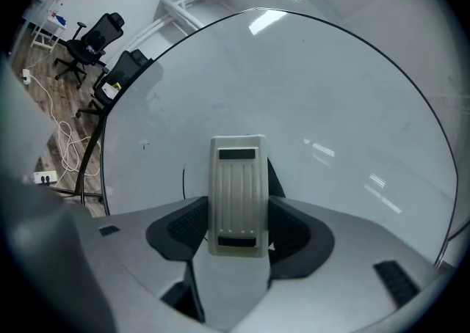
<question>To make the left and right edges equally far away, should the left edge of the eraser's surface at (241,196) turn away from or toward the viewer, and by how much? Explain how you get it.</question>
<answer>Normal (right, down, forward): x=-0.16, y=-0.07, z=-0.99
Result: Turn it 6 degrees toward the viewer.</answer>
